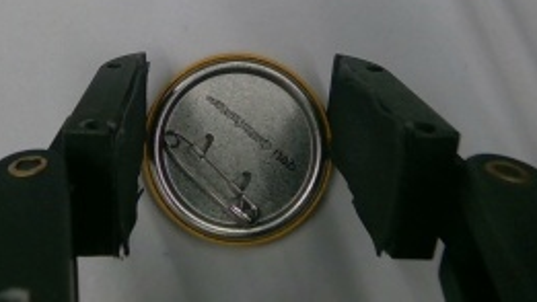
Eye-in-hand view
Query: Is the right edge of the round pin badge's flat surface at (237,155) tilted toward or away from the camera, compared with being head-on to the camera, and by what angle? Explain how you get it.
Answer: Normal (right, down, forward): (0.14, -0.10, -0.98)
Result: 5 degrees away
